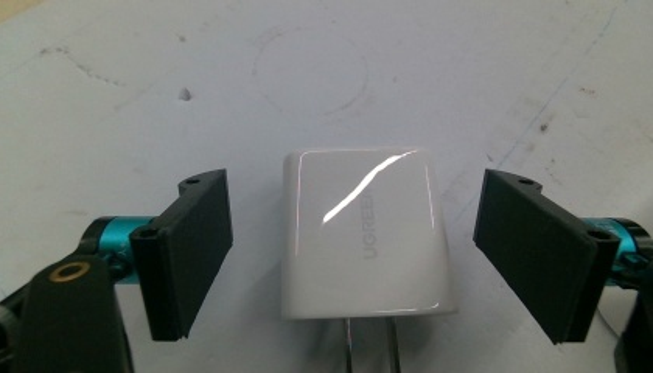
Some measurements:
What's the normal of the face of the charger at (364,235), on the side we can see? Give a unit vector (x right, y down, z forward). x=0.03, y=-0.39, z=-0.92
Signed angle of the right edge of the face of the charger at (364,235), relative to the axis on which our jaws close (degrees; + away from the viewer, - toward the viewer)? 1
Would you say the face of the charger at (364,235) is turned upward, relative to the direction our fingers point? yes
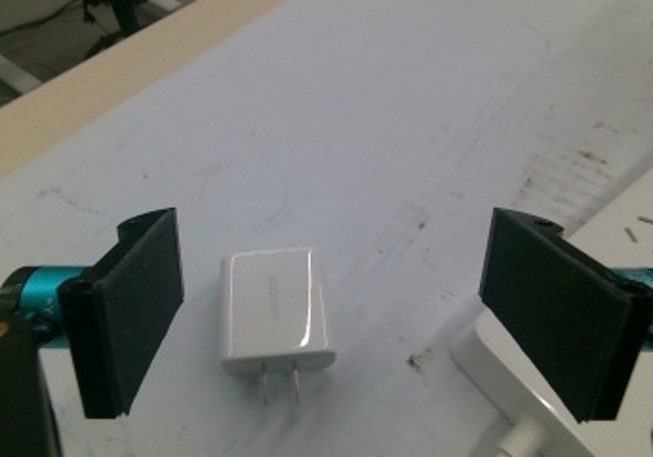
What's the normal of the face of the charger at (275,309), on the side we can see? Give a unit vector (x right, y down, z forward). x=0.06, y=-0.57, z=-0.82
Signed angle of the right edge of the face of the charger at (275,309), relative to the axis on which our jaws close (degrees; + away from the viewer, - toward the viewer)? 0
